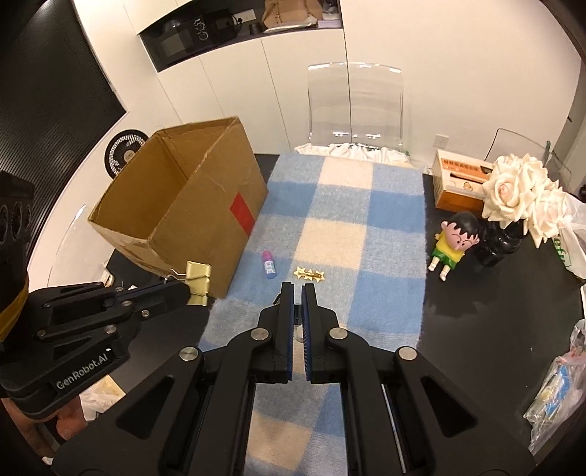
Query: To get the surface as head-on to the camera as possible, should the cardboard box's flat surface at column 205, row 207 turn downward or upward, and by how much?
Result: turn it up by 8°
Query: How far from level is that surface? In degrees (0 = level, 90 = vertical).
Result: 90°
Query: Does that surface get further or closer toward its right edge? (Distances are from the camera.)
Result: further
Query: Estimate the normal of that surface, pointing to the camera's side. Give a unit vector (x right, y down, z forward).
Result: x=0.94, y=0.15, z=-0.30
